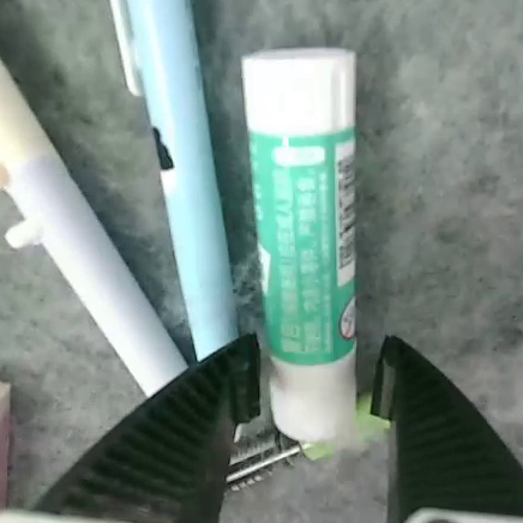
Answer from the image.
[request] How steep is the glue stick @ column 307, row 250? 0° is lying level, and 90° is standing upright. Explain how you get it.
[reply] Ends: lower column 315, row 446; upper column 299, row 48
Axis, upper to lower (right, down, forward): [0.08, 0.89, 0.46]
Up: [-0.13, 0.44, -0.89]
Result: 1°.
